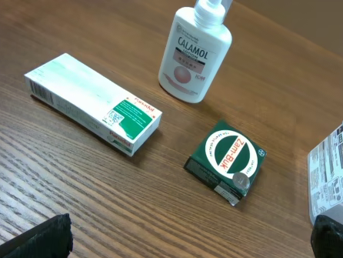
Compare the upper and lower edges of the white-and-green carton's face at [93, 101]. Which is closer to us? lower
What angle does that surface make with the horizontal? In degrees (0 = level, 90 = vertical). 2 degrees
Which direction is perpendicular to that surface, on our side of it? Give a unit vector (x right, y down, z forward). x=0.21, y=-0.61, z=-0.76
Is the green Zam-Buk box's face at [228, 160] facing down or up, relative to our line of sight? up
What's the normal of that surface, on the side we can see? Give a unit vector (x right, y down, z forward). x=0.20, y=-0.56, z=-0.81
